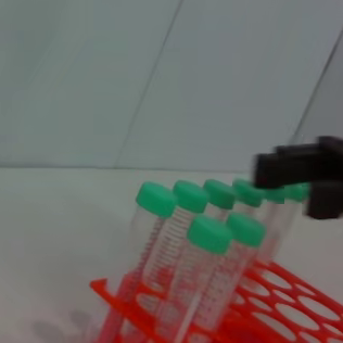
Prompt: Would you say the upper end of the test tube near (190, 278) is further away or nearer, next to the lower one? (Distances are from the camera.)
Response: Nearer.

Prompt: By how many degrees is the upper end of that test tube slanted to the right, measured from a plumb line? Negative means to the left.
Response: -1

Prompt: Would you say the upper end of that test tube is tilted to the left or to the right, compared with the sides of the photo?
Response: Right.

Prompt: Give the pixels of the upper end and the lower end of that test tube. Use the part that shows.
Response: (216, 219) and (164, 339)

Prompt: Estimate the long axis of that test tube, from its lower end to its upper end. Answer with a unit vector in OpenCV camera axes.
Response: [0.36, -0.88, -0.32]

